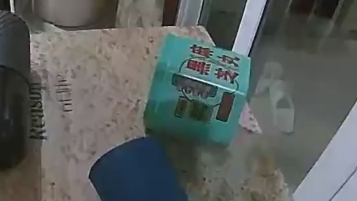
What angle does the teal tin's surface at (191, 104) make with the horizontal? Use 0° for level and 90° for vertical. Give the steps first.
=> Normal (right, down, forward): [-0.09, 0.26, -0.96]
Up: [0.20, -0.70, -0.68]
Result: 63 deg
